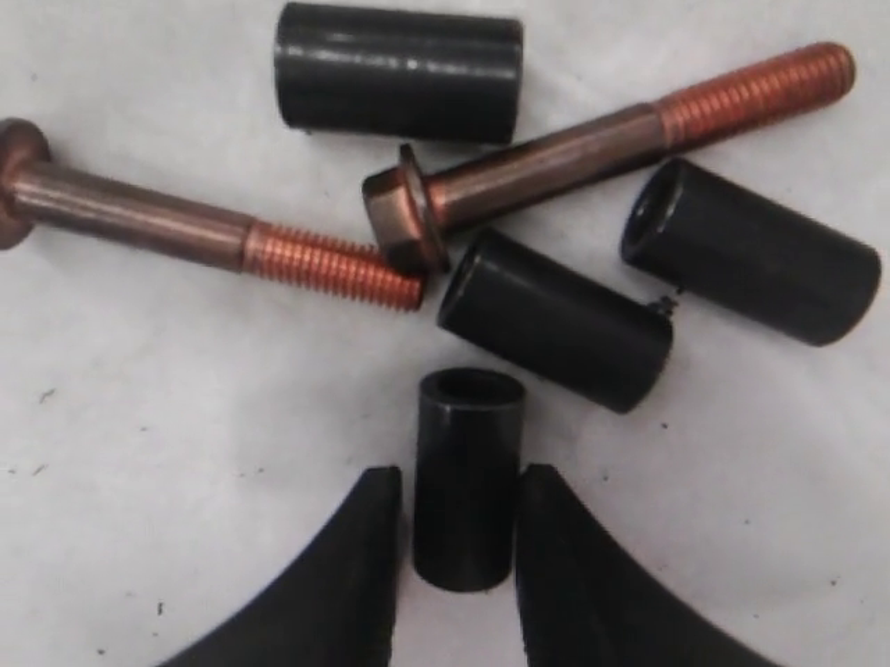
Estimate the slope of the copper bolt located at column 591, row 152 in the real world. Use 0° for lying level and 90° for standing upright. 6°
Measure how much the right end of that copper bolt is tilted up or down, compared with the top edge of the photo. 19° up
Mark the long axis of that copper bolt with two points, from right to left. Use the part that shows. column 854, row 60 and column 373, row 229
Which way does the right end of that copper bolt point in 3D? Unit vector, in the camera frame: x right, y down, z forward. x=0.94, y=-0.33, z=-0.03
